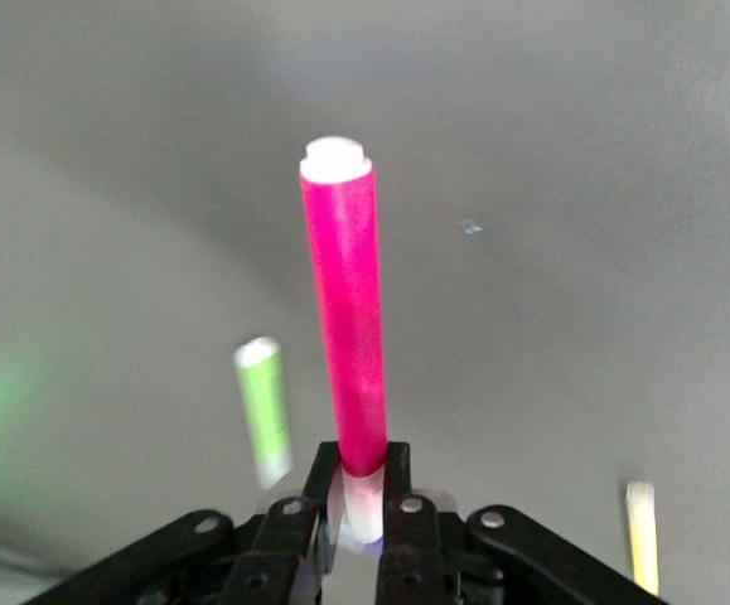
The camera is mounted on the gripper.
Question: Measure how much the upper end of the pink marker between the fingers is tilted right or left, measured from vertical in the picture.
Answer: 6° left

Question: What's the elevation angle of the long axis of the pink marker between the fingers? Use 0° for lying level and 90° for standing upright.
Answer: 3°

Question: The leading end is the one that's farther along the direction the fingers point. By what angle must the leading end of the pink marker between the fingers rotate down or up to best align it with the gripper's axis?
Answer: Turn it 59° up

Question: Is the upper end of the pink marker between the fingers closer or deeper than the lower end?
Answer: Closer

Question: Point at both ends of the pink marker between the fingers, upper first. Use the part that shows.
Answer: 329,136 and 373,541

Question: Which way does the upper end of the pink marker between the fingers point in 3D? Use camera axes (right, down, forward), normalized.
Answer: [-0.07, -0.82, -0.58]

